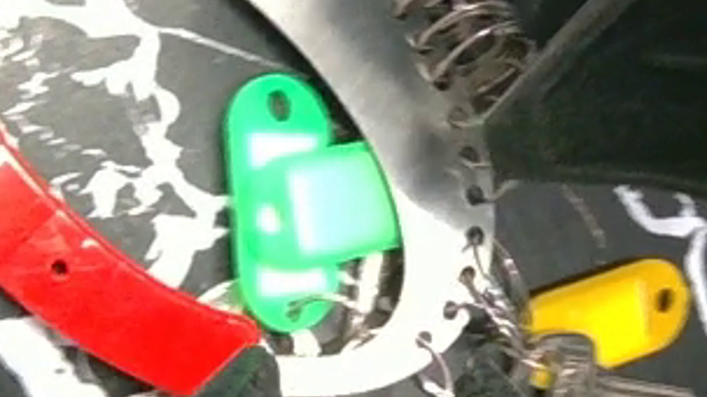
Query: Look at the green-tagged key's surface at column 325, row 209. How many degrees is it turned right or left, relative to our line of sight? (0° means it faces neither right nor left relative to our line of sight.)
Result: Right by 20 degrees.
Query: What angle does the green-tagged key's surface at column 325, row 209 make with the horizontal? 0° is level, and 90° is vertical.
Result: 3 degrees.
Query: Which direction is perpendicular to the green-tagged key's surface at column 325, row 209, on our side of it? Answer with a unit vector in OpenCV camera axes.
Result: [0.37, -0.02, -0.93]
